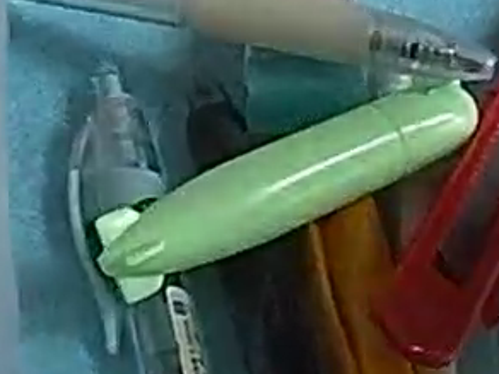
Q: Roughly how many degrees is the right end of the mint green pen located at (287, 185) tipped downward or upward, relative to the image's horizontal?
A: Up by 24 deg
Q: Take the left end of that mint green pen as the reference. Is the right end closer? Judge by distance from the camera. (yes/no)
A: No
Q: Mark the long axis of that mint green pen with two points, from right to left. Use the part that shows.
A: (476, 103) and (100, 270)
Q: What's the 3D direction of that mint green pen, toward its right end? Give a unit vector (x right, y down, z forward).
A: x=0.83, y=-0.37, z=0.41
